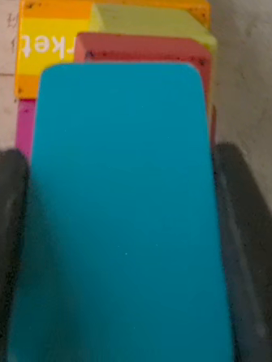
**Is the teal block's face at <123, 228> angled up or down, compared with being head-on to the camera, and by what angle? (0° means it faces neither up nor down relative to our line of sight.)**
up by 12 deg

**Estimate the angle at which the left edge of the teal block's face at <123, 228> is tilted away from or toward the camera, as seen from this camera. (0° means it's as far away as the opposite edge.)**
toward by 1 deg

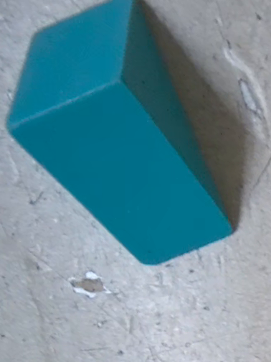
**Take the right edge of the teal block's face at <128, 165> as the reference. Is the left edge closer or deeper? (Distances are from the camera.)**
deeper

